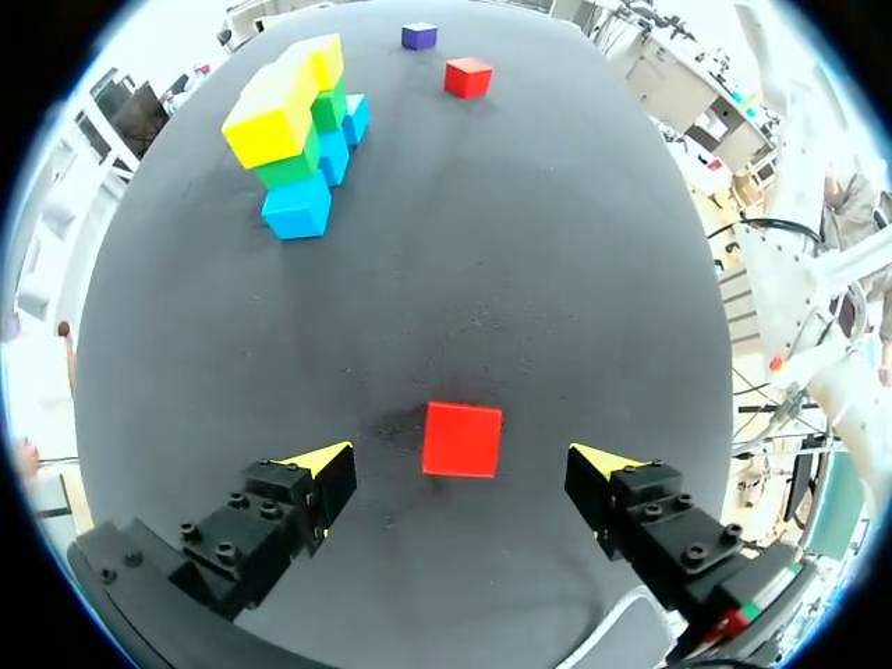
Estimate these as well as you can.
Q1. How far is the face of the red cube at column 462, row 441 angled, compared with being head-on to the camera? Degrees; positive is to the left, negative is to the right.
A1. -9

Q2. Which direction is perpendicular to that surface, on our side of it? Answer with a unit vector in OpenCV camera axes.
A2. x=0.11, y=-0.15, z=-0.98

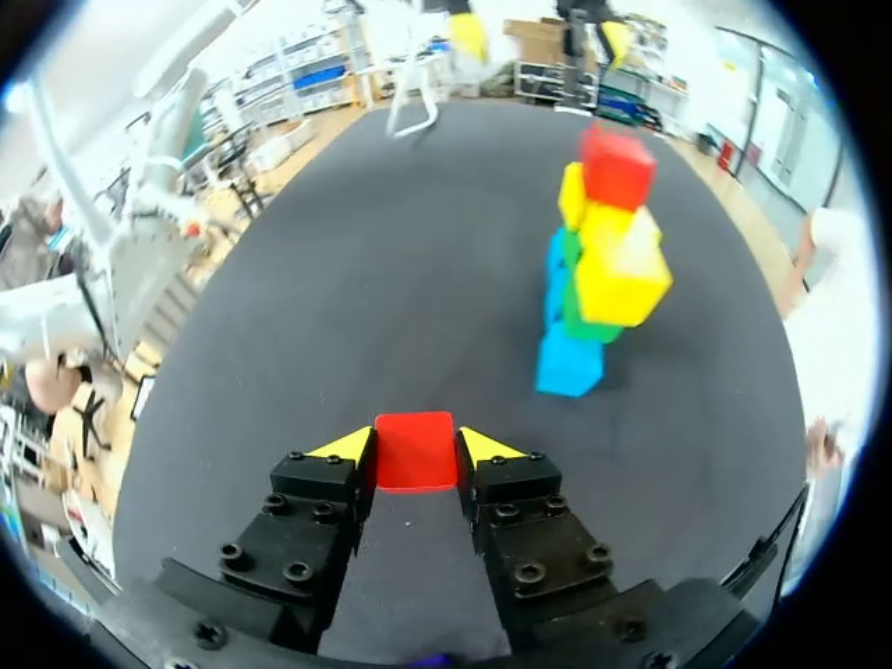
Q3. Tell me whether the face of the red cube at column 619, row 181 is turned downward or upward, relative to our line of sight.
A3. Down.

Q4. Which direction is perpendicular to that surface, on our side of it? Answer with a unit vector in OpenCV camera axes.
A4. x=-0.31, y=0.84, z=-0.45

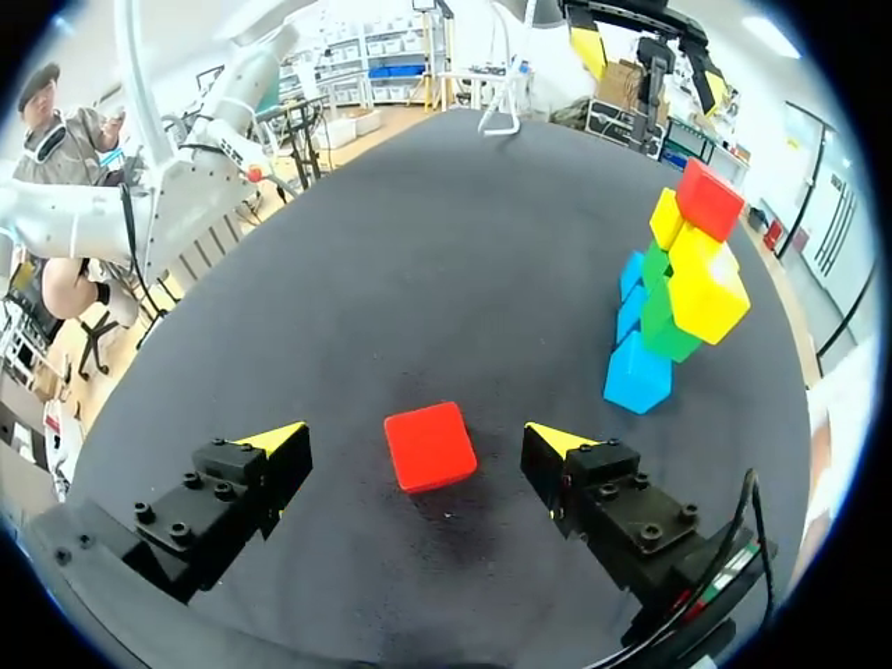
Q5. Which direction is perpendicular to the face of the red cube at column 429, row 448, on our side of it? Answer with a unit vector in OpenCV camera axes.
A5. x=0.03, y=-0.55, z=-0.83

